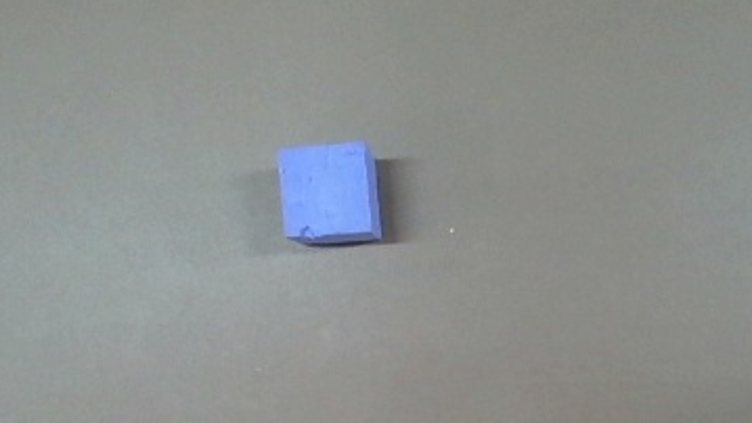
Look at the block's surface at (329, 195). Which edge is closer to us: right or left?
right
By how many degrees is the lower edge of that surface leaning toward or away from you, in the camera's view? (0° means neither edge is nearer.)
toward by 5°
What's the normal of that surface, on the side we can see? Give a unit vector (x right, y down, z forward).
(-0.14, -0.07, -0.99)
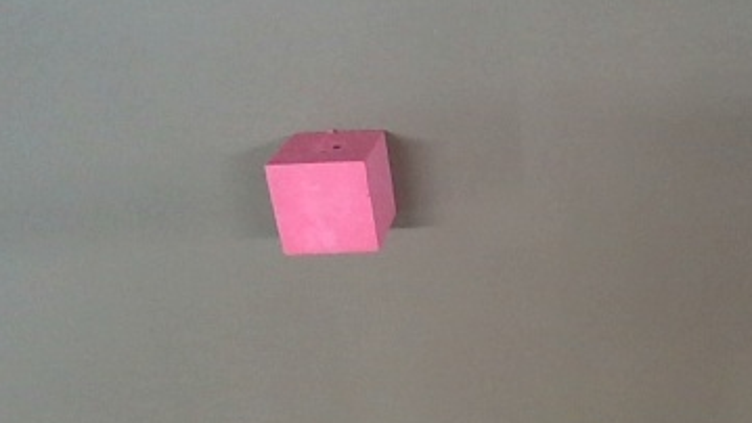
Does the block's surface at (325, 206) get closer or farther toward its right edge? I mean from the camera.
closer
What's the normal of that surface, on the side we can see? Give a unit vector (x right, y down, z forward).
(-0.22, 0.42, -0.88)
